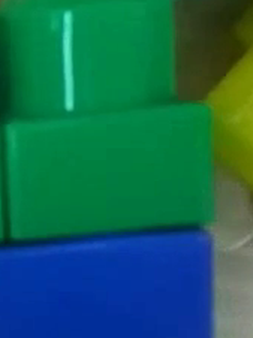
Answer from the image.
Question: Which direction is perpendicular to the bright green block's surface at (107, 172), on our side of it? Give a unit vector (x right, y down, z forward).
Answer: (0.18, 0.15, -0.97)

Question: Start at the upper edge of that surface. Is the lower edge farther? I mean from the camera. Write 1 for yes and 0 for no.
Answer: 1

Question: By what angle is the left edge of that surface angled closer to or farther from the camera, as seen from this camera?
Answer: 9 deg closer to the camera

